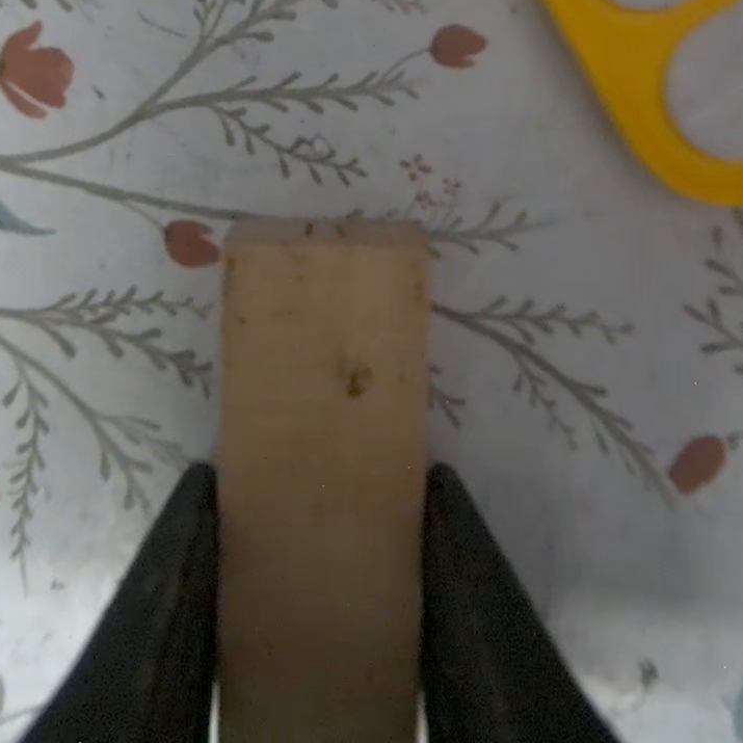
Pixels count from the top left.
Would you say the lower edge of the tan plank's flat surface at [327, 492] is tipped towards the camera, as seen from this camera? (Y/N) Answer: N
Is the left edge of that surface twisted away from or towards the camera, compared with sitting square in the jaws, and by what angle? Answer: away from the camera by 3 degrees
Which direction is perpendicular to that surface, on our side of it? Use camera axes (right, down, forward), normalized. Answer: (0.02, 0.36, -0.93)
